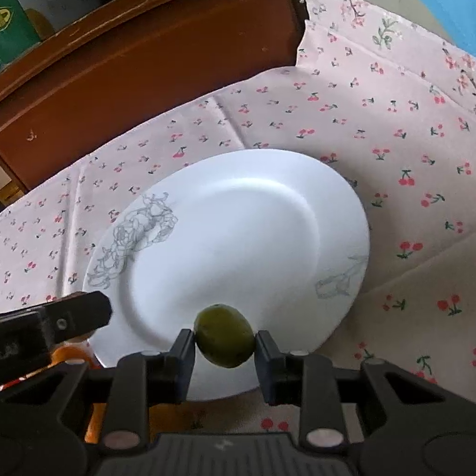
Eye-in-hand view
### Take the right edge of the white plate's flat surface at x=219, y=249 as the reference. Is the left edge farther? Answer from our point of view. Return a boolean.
True

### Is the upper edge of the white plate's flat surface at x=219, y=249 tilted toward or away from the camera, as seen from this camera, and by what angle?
Away from the camera by 40 degrees.

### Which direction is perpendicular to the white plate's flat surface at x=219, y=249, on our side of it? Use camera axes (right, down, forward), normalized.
x=-0.32, y=-0.62, z=-0.71

